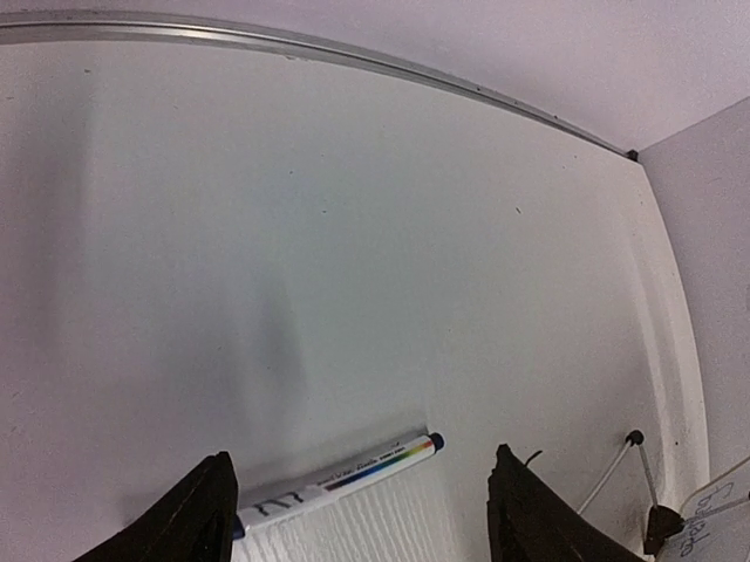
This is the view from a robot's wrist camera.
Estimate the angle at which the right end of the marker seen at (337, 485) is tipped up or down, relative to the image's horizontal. Up by 24°.
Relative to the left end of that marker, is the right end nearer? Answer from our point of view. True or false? False.
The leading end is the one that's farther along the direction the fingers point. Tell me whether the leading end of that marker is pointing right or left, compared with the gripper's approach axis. Right.
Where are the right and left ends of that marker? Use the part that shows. (440, 433) and (229, 527)
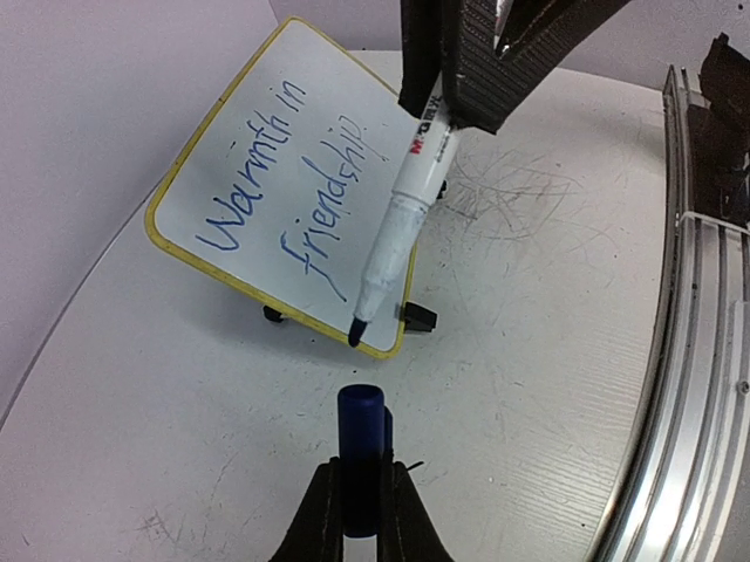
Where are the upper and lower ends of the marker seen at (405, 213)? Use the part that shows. (458, 81) and (350, 345)
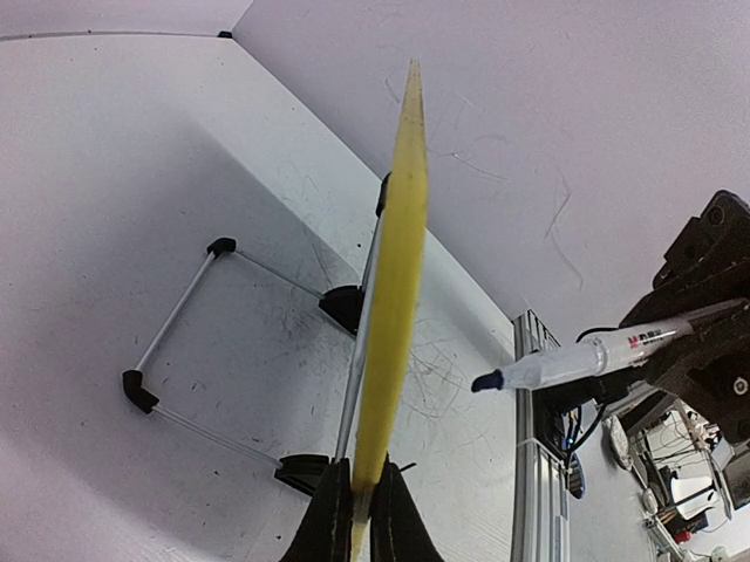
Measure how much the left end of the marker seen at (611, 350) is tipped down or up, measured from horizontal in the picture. Down by 18°.
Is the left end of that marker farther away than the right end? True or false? False.
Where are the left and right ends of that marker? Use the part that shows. (471, 389) and (748, 299)
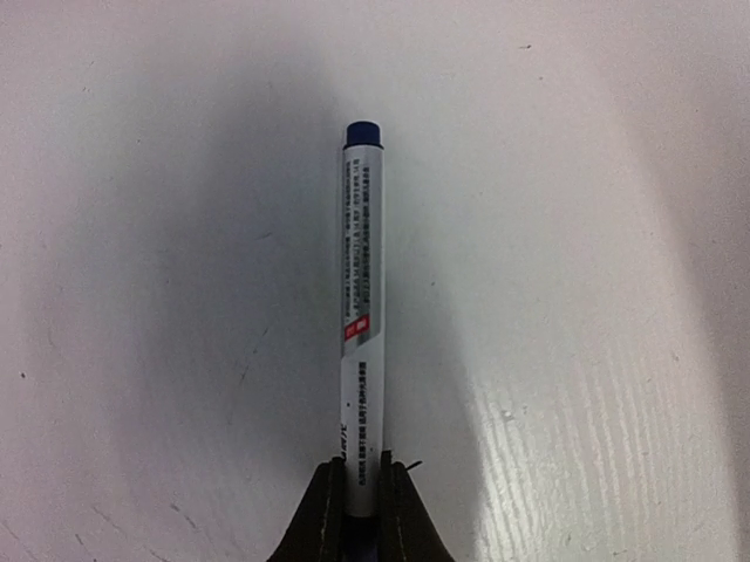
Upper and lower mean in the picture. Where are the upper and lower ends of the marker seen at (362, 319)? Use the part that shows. (361, 122) and (363, 516)
